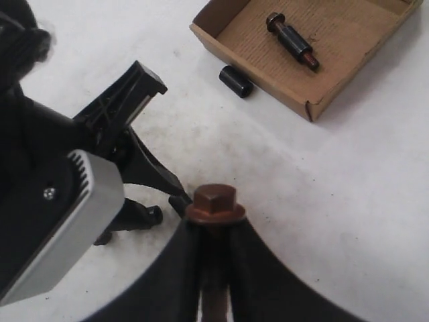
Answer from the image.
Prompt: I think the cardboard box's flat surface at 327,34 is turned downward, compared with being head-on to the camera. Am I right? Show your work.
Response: Normal (right, down, forward): (-0.34, -0.28, -0.90)
Result: no

